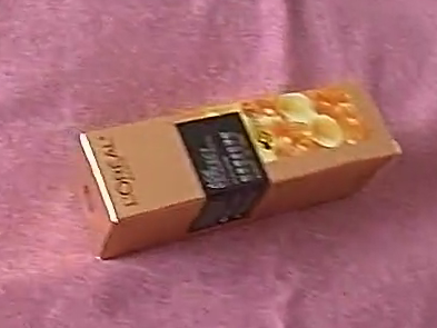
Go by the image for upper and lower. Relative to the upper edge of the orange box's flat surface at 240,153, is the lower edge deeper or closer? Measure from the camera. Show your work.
Normal (right, down, forward): [0.31, -0.46, -0.83]
Result: closer

